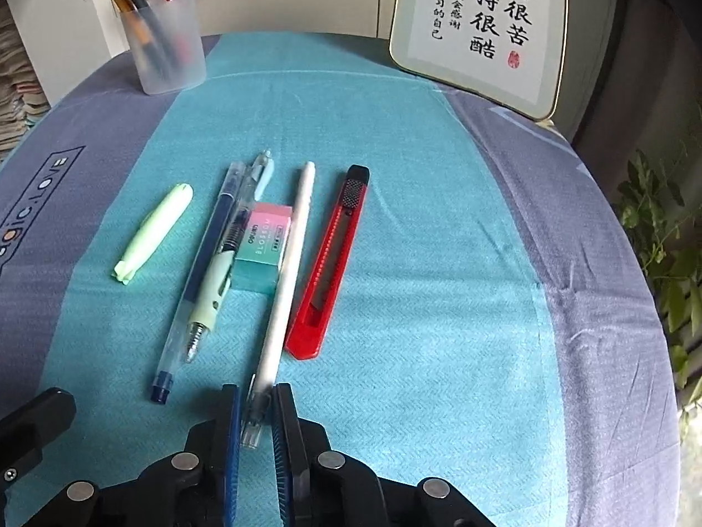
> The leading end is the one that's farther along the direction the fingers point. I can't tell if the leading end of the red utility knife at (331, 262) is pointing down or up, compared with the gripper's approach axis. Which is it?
Up.
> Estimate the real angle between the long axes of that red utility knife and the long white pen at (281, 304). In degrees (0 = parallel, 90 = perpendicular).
9°.
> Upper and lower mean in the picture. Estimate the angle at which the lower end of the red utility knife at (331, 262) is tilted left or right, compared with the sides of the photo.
Left by 18°.
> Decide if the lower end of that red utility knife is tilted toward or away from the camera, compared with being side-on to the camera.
Toward the camera.
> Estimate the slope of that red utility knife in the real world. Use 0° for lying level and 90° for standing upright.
3°.
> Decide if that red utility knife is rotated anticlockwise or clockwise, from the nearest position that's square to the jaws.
Clockwise.
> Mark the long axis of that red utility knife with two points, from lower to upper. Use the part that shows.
(297, 359) and (361, 165)
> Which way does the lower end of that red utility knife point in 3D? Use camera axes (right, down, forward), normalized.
[-0.24, 0.78, -0.58]
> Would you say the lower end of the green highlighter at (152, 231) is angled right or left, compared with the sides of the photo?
Left.
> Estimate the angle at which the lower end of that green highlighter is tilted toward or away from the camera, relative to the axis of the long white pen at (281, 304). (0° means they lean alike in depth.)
Away from the camera by 7°.
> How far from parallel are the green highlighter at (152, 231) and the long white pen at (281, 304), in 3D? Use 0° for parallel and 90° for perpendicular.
11°.
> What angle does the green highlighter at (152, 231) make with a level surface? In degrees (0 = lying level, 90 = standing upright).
1°.
